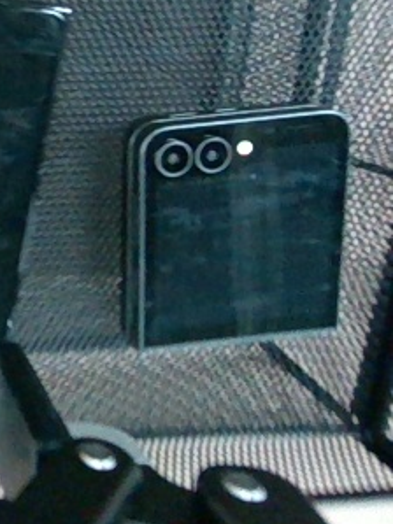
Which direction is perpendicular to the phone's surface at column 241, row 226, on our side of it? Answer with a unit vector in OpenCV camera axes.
(0.45, 0.39, -0.81)

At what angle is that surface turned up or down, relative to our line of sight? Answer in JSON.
{"direction": "down", "degrees": 23}

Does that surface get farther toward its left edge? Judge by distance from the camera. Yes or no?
no

